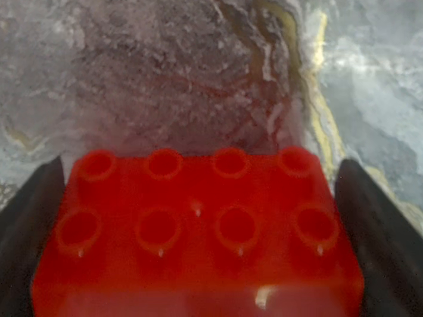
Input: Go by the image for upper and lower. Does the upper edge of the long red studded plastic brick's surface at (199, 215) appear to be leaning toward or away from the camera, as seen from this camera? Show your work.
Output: Normal (right, down, forward): (-0.01, -0.60, -0.80)
Result: away from the camera
